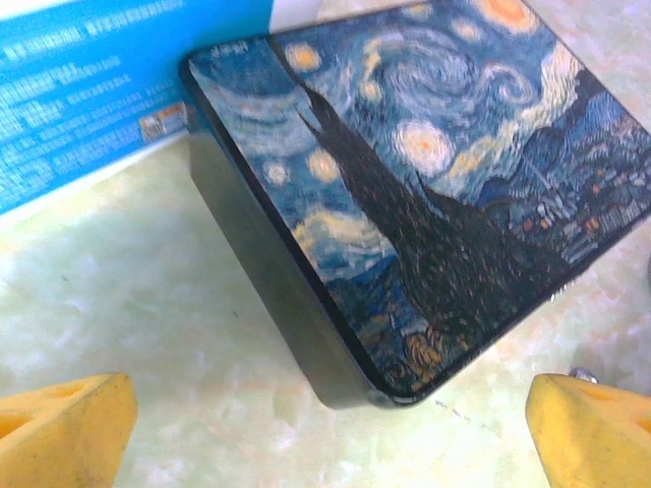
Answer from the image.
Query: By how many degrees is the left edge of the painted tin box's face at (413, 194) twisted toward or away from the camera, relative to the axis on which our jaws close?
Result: 15° toward
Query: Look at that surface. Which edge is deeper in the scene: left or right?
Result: right
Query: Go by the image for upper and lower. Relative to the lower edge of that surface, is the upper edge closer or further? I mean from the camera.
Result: further
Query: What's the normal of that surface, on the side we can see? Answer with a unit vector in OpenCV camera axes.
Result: x=0.24, y=-0.39, z=-0.89
